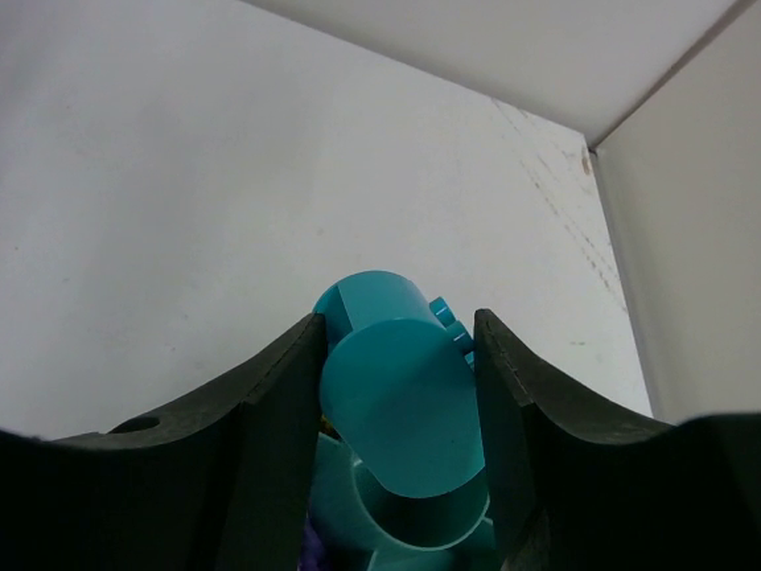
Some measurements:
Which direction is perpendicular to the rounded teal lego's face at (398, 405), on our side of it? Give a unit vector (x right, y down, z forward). (0.14, 0.35, -0.93)
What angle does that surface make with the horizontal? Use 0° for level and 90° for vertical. 51 deg
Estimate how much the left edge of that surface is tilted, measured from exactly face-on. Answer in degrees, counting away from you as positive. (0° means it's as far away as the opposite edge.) -12
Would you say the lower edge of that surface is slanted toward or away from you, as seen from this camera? away from me
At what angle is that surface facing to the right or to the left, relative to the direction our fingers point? to the right by 14 deg
